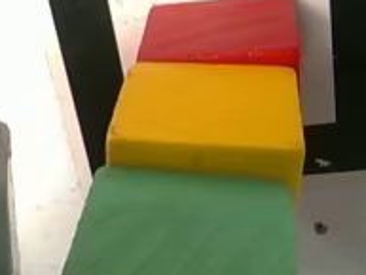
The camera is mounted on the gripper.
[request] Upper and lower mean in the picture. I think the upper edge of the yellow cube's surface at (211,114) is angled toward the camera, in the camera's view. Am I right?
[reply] No
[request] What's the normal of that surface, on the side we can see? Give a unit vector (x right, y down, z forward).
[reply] (0.03, -0.87, -0.49)
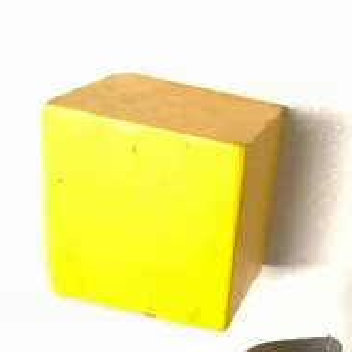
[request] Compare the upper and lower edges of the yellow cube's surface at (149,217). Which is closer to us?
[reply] The upper edge
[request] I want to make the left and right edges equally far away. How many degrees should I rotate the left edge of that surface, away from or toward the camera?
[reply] Turn it toward the camera by 21 degrees
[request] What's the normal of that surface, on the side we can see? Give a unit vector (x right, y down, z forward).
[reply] (-0.31, 0.25, -0.92)
